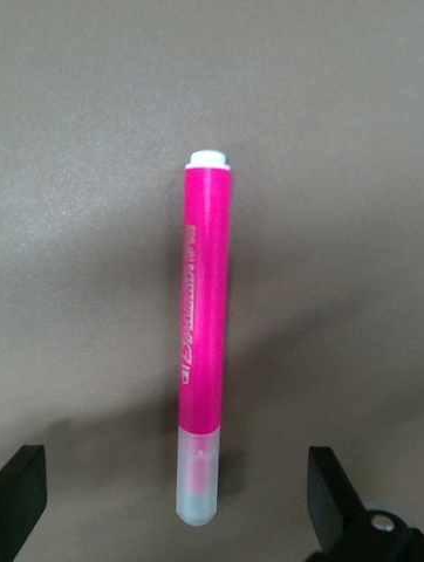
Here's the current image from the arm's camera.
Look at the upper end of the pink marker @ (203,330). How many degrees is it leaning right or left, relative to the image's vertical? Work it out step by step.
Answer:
Ends: upper (207,150); lower (197,525)
Result: 2° right
